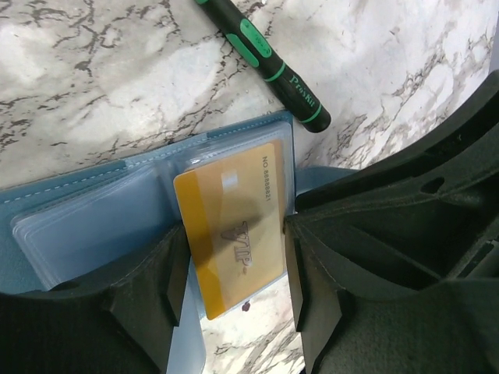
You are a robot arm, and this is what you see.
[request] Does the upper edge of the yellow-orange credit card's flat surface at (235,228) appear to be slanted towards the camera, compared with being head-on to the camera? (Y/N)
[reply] Y
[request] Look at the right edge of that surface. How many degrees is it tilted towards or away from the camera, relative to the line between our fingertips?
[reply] 36 degrees away
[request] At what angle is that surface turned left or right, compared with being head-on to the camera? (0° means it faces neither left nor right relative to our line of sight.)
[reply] 37 degrees right
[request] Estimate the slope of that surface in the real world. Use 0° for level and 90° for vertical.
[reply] 4 degrees
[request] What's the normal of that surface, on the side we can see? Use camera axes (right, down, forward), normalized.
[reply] (0.58, 0.29, -0.76)
